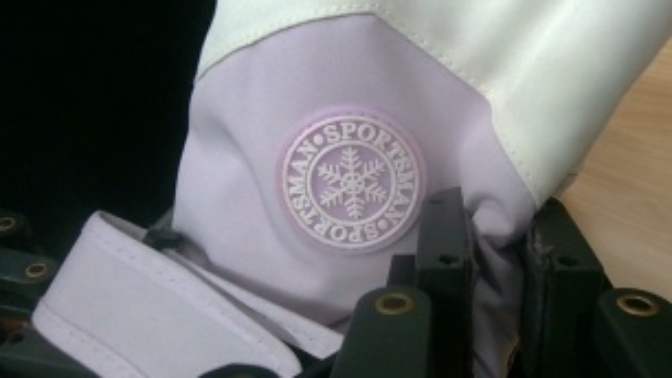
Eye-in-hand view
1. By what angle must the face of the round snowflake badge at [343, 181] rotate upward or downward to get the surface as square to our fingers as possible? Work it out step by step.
Normal (right, down, forward): (-0.25, 0.05, -0.97)
Fingers: (0.20, -0.27, 0.94)
Result: Turn it down by 13 deg.
